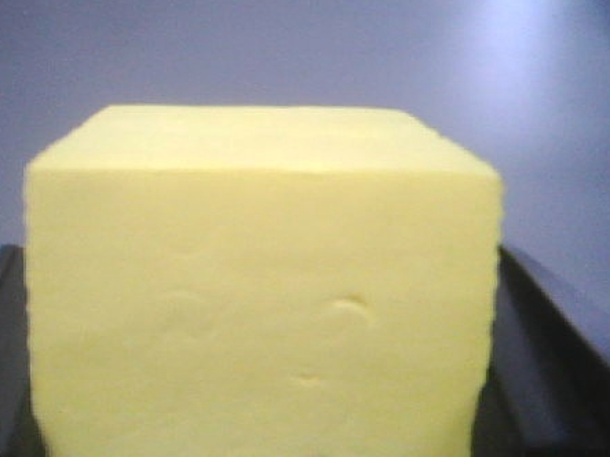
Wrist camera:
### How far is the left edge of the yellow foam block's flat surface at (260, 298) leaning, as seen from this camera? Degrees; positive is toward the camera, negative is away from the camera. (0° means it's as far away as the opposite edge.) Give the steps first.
Normal (right, down, forward): [0.09, 0.36, -0.93]
Result: 2

